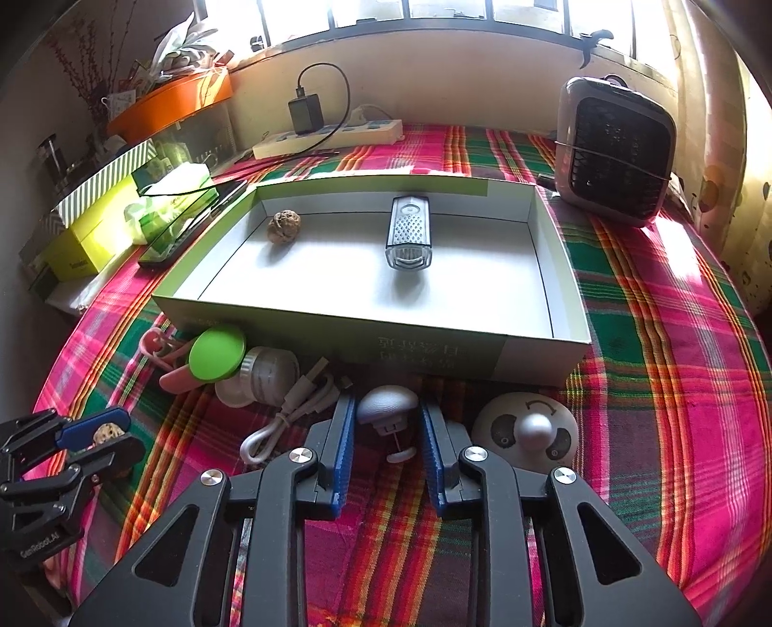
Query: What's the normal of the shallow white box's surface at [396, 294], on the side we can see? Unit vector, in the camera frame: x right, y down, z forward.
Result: x=-0.11, y=-0.64, z=-0.76
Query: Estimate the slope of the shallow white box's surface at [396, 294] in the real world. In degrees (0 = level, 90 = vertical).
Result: 1 deg.
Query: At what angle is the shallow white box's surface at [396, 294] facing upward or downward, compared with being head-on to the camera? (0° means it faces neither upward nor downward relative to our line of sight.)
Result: 44 deg up.
